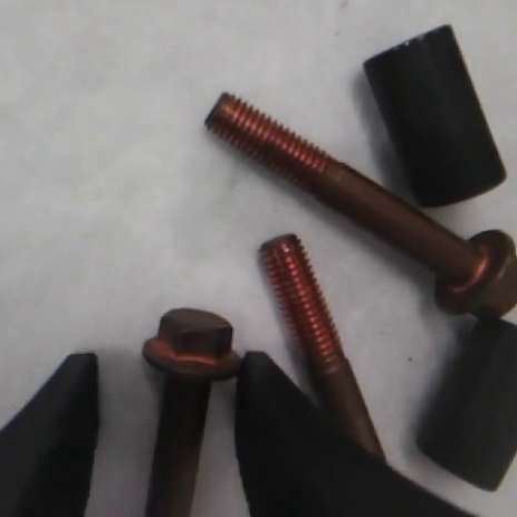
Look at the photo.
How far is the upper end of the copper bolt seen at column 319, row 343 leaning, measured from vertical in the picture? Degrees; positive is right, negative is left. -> -23
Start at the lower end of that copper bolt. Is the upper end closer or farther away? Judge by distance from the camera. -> Closer
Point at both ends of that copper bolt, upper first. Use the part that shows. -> column 274, row 239 and column 369, row 462
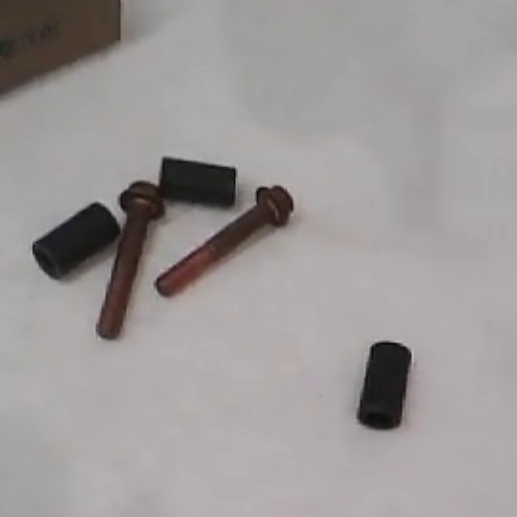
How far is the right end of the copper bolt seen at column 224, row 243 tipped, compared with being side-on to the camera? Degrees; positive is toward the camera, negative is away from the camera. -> -25
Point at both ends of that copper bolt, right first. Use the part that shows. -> column 289, row 194 and column 158, row 292
